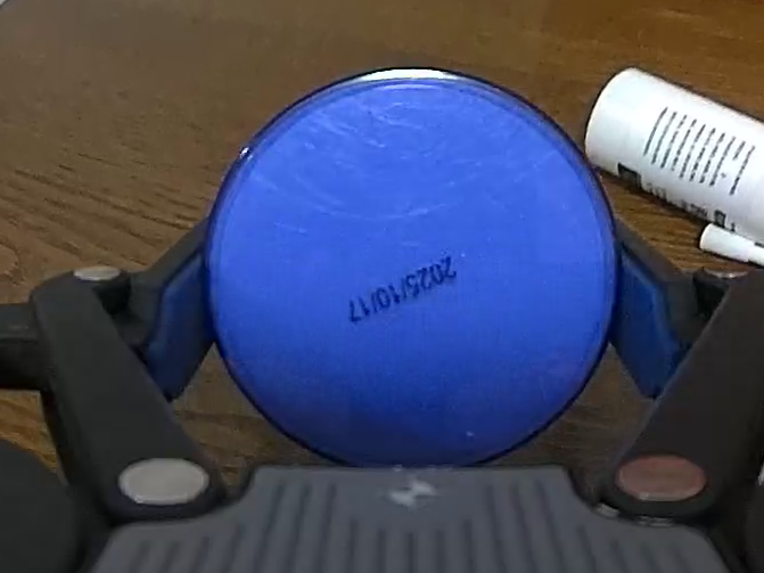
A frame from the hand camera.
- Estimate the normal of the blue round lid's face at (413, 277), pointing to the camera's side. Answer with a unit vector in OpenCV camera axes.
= (-0.05, 0.15, -0.99)
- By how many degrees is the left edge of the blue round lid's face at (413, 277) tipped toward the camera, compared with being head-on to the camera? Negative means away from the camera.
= -1
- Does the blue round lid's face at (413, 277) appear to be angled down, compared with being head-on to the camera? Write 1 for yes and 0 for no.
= 1
